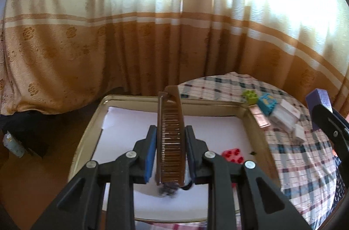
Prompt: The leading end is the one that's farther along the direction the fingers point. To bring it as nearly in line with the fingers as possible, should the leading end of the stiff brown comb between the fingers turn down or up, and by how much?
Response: turn it 40 degrees down

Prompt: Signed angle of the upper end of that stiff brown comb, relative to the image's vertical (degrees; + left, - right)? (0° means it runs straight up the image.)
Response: 2

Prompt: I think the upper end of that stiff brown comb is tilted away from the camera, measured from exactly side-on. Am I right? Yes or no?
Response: yes

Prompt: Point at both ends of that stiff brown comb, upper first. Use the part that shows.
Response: 169,85 and 173,187

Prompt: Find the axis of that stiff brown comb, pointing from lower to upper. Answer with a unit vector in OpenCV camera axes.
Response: [-0.05, -0.90, 0.44]

